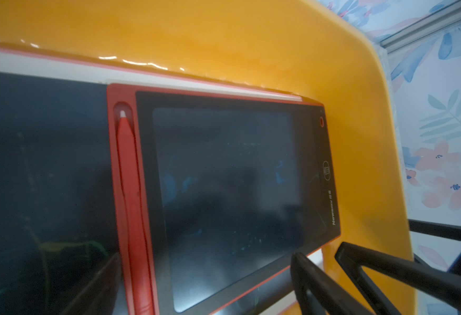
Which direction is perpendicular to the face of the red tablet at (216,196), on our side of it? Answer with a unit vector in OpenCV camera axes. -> x=0.59, y=-0.12, z=-0.80
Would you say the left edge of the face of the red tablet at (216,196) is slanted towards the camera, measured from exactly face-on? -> yes
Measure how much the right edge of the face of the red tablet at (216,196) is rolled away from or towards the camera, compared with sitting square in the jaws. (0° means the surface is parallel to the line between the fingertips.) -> away by 29°
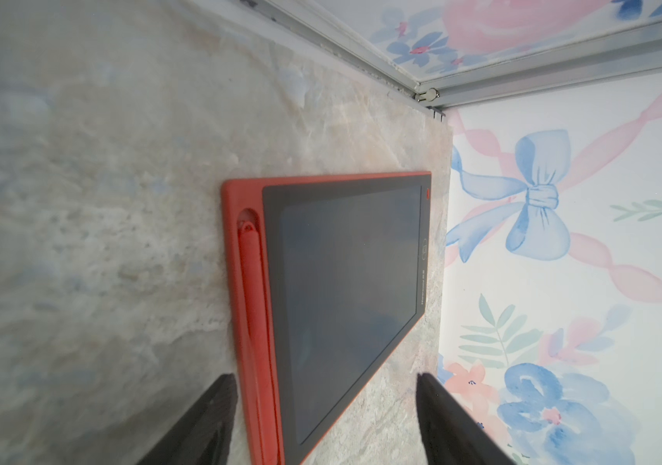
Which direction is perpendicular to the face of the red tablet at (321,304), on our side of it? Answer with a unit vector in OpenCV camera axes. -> x=0.79, y=0.10, z=-0.60
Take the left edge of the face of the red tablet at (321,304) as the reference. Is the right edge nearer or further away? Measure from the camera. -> further away
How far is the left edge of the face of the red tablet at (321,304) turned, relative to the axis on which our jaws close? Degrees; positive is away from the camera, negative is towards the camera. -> -52
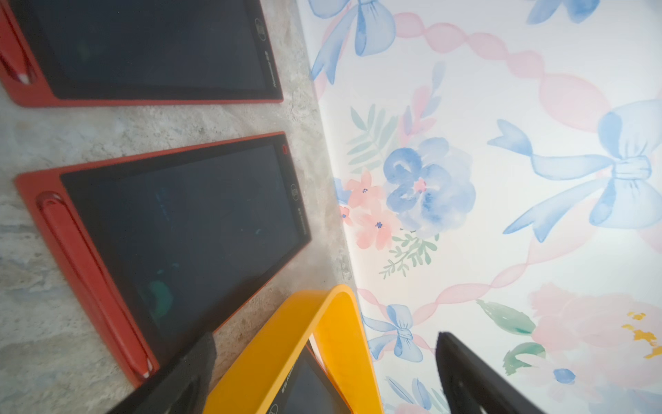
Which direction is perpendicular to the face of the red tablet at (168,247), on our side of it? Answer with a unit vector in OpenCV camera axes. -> x=0.87, y=-0.07, z=-0.48
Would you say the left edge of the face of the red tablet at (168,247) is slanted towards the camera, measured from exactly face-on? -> yes
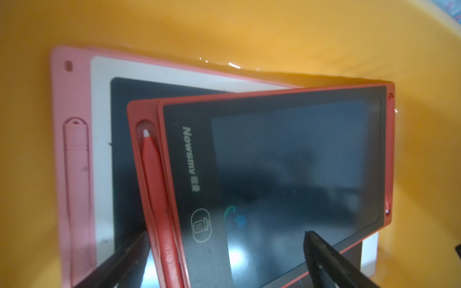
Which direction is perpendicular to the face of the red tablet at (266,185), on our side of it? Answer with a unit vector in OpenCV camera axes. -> x=0.39, y=0.00, z=-0.92
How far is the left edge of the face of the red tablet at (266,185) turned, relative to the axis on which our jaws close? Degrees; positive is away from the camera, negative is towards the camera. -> -22
